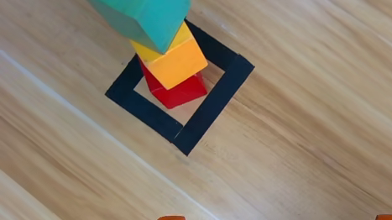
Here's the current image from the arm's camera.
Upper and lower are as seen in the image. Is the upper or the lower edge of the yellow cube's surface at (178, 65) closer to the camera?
The upper edge
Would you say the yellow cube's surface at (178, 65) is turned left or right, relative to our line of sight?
Right
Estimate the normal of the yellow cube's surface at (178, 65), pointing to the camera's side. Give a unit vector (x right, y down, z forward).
x=0.39, y=0.78, z=-0.49
